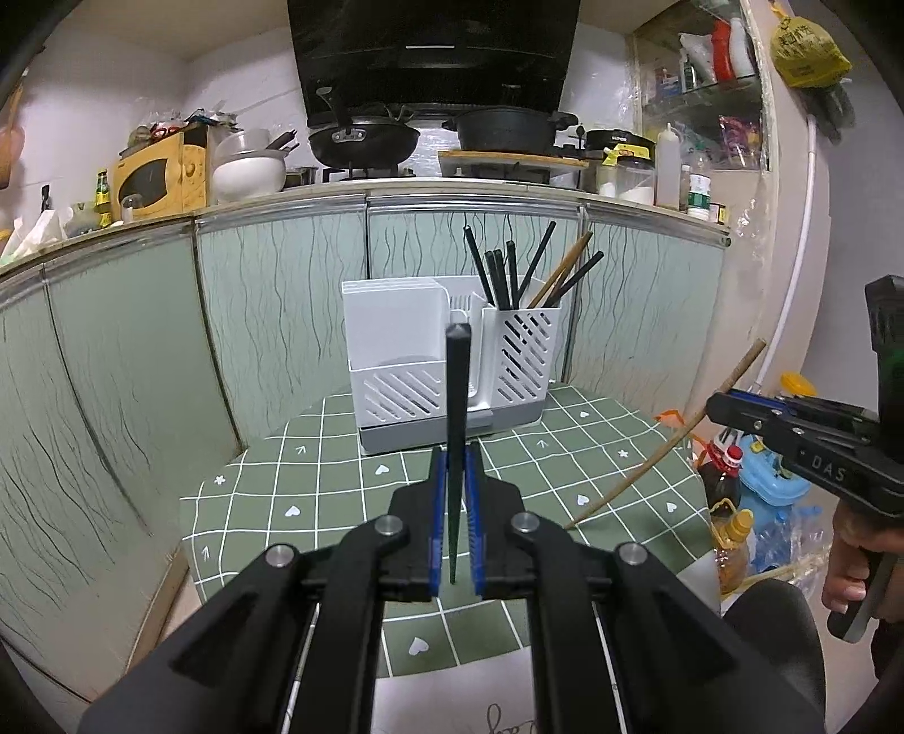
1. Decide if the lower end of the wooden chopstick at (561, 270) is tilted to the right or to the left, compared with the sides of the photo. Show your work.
Ends: lower (529, 308); upper (591, 231)
Result: To the left.
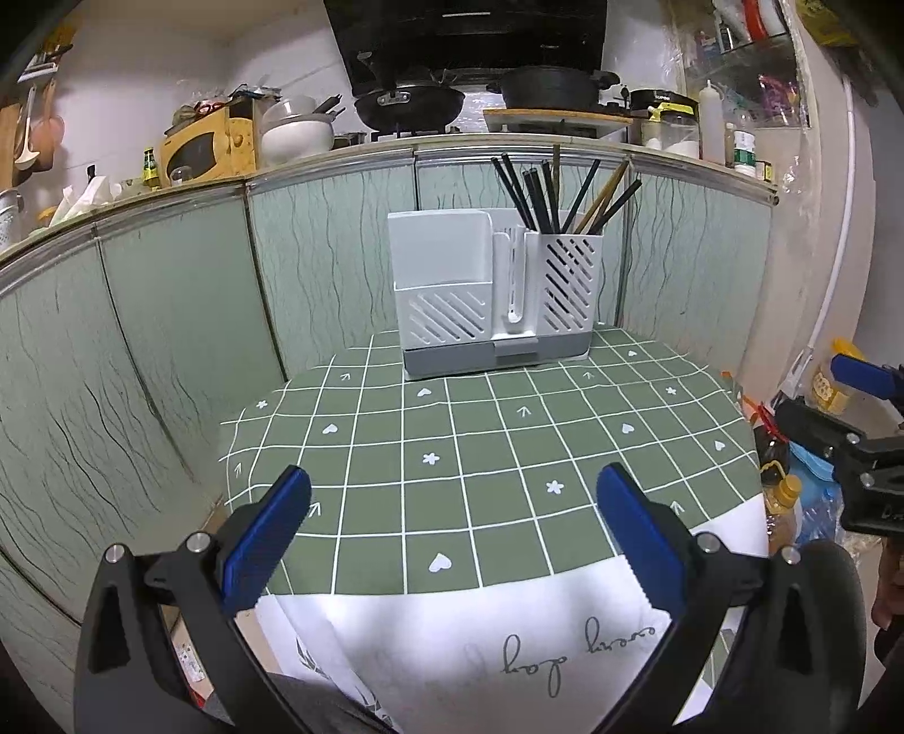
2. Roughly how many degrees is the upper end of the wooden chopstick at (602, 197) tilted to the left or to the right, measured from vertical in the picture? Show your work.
Ends: upper (628, 160); lower (576, 233)
Result: To the right by 35°.
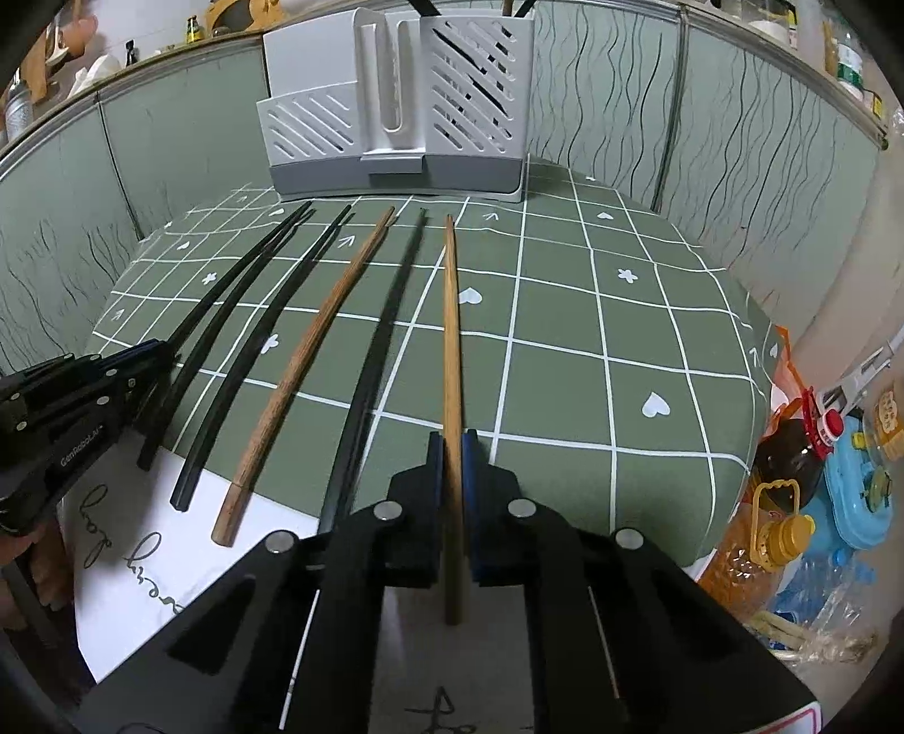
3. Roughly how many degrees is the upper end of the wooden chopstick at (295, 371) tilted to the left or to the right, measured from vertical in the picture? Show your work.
Ends: upper (394, 208); lower (220, 545)
Result: To the right by 27°.
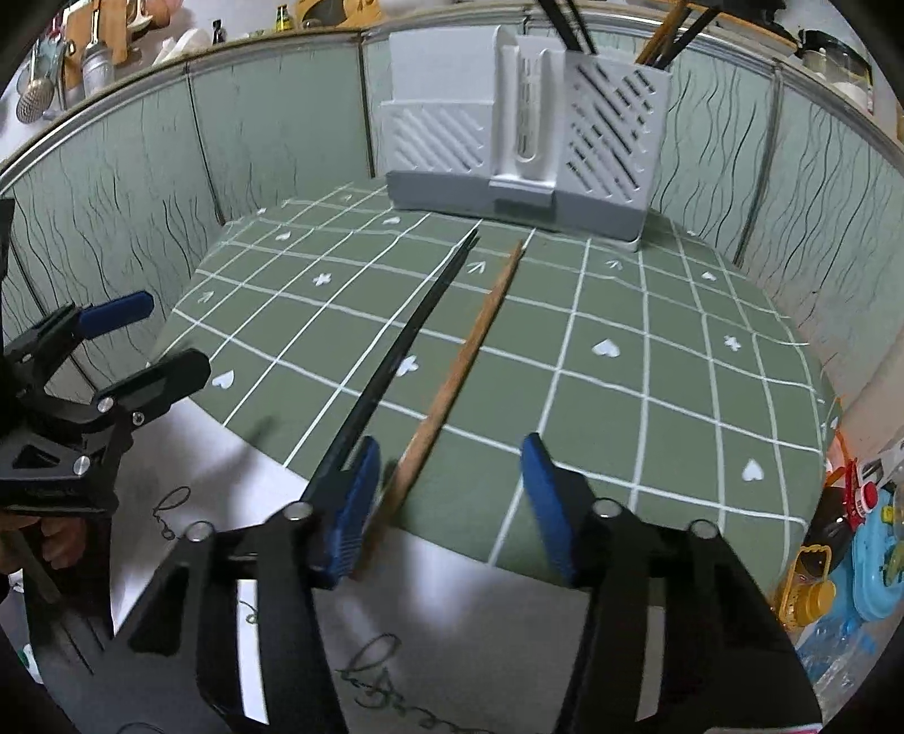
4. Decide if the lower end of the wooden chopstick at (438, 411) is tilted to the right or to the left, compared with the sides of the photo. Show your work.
Ends: lower (351, 577); upper (522, 243)
Result: To the left.
